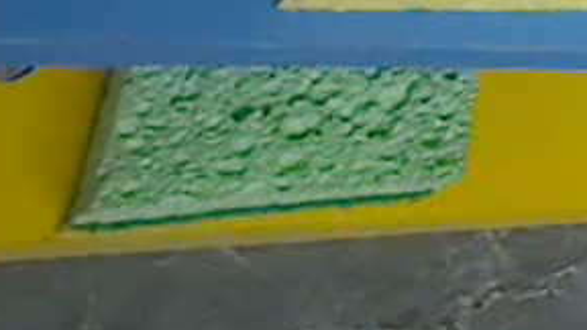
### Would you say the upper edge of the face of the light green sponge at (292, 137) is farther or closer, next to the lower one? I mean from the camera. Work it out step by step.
Normal (right, down, forward): [0.21, -0.20, -0.96]
Result: Farther

